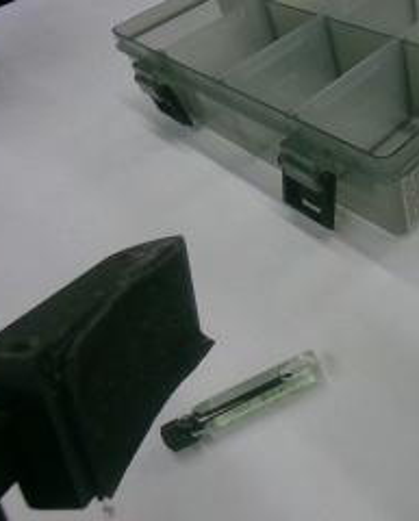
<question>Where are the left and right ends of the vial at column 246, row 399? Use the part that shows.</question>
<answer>column 164, row 442 and column 319, row 362</answer>
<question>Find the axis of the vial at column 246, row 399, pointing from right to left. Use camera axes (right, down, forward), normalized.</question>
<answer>(-0.89, 0.43, 0.15)</answer>
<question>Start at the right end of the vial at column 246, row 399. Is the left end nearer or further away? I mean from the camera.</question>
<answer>Further away.</answer>
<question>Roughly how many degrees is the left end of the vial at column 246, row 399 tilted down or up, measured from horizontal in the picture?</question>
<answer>Down by 27°.</answer>
